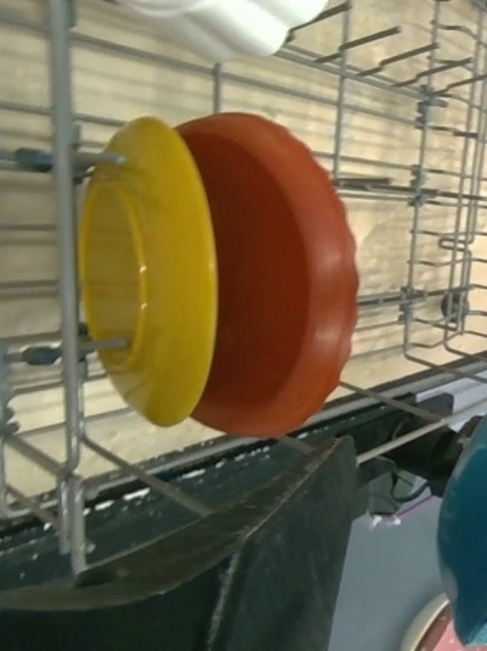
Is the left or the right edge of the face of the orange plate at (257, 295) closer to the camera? the right edge
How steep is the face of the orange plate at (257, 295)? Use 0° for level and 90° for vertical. 82°
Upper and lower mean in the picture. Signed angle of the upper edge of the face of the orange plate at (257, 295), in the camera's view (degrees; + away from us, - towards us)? -4
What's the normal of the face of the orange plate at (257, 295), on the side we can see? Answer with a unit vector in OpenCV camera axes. (-0.71, 0.09, -0.70)
